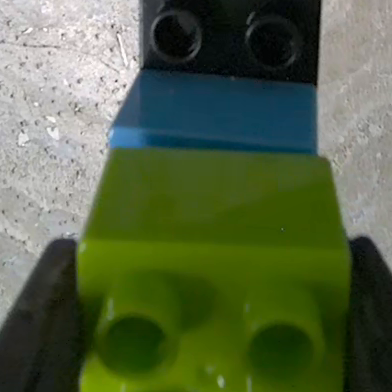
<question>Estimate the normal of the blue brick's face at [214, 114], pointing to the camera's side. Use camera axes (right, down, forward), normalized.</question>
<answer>[0.01, -0.82, -0.57]</answer>
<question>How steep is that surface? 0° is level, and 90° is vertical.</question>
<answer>89 deg</answer>
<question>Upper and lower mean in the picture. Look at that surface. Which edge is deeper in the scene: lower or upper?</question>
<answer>upper</answer>
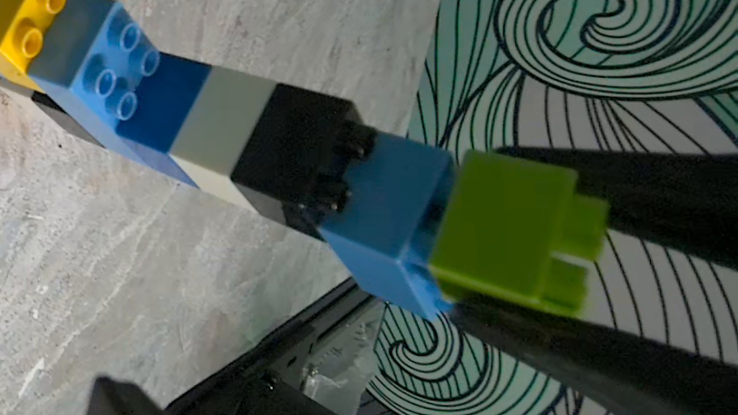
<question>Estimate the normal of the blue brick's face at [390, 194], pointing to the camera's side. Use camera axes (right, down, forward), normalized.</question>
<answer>[0.04, -0.27, -0.96]</answer>
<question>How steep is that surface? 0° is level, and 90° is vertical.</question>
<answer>78 deg</answer>
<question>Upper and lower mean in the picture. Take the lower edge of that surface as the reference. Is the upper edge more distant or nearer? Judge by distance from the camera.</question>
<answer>more distant</answer>
